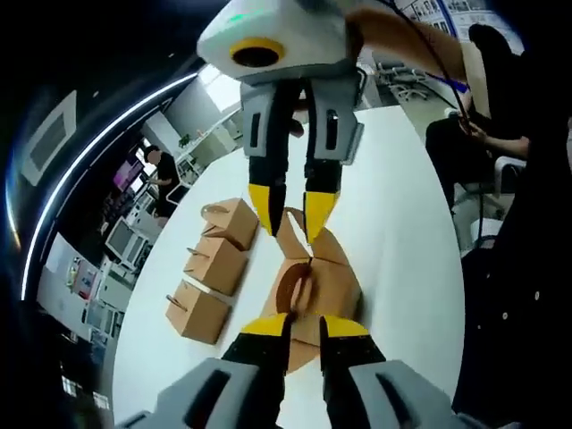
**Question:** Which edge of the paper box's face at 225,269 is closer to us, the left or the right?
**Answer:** the left edge

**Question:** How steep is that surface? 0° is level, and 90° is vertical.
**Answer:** 90 degrees

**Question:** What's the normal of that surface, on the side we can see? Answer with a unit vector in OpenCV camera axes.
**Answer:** [0.82, -0.04, -0.58]

